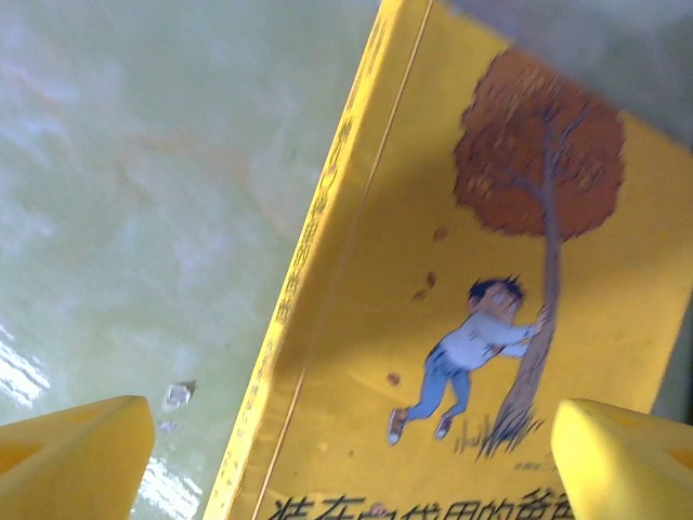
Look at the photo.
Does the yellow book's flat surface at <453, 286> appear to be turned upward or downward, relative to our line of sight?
downward
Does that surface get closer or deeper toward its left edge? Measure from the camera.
closer
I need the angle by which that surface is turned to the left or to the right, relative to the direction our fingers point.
21 deg to the right
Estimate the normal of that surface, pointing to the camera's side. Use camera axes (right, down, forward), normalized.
[0.32, 0.14, -0.94]
